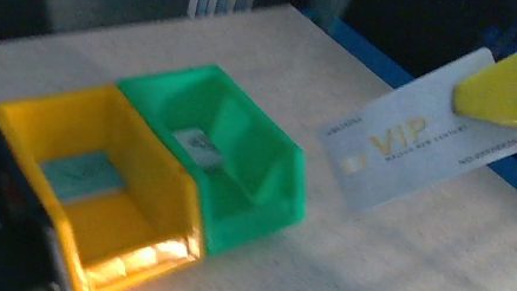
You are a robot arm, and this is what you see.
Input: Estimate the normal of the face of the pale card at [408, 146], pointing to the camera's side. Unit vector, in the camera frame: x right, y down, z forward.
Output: [-0.18, -0.11, -0.98]
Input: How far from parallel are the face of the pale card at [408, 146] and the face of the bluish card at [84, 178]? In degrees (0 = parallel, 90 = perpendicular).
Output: 55°
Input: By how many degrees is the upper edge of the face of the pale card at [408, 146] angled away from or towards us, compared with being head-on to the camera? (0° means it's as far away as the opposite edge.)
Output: 6° away
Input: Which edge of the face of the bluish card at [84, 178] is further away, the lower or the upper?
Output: Upper
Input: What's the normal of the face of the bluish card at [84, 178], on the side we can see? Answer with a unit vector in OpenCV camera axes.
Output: [0.36, -0.74, -0.57]
